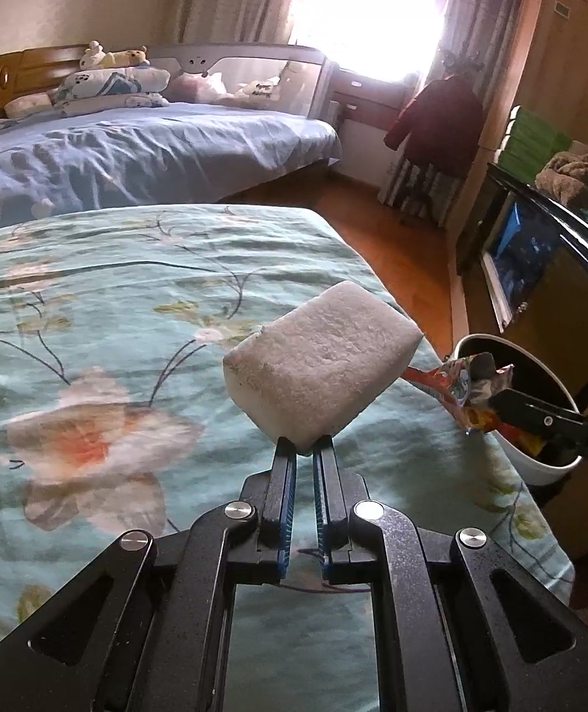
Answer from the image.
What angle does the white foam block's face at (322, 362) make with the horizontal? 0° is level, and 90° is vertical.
9°.
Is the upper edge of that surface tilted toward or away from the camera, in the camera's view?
Away.
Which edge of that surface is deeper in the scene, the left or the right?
Right.
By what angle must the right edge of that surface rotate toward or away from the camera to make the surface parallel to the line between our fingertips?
Turn it toward the camera by 5°.
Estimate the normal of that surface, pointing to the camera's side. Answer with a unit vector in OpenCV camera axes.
x=0.09, y=-0.62, z=-0.78
